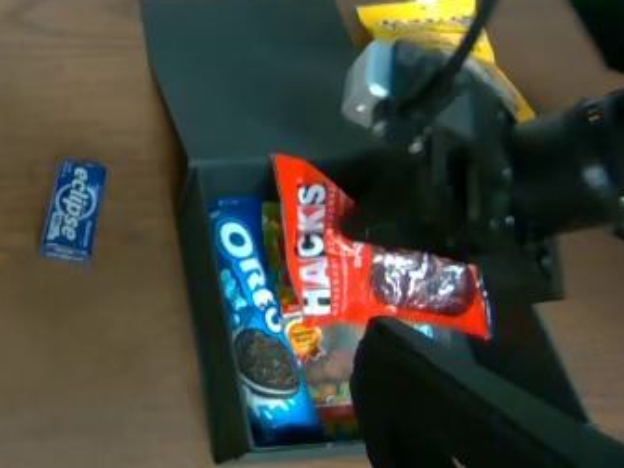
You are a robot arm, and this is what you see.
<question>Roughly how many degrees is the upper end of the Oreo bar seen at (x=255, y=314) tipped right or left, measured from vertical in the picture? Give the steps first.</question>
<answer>Ends: upper (x=229, y=199); lower (x=283, y=443)
Result: left by 12 degrees</answer>
